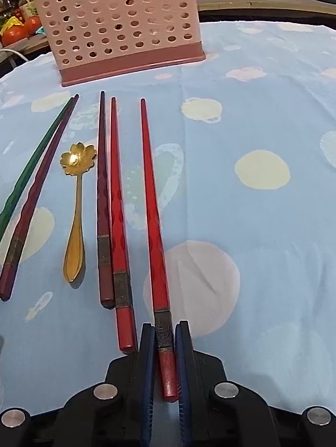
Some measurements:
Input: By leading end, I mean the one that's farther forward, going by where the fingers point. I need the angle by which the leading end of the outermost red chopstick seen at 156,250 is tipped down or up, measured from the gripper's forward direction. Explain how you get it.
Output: Ends: upper 142,98; lower 171,402
Axis, lower to upper (right, down, forward): (-0.10, -0.75, 0.66)
Fingers: (-0.01, -0.14, 0.99)
Result: Up by 41°.
